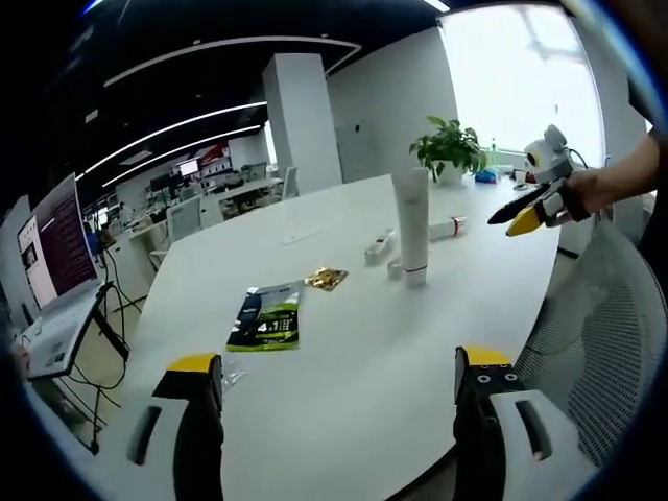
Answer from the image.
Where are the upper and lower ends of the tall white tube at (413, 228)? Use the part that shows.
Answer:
(409, 169) and (414, 287)
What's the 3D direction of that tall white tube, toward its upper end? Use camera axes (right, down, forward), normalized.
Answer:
x=-0.18, y=-0.89, z=-0.41
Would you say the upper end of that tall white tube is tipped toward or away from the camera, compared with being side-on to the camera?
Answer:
toward
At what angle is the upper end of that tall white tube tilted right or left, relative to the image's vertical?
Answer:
left by 3 degrees
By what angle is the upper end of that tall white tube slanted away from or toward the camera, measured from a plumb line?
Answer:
away by 1 degree
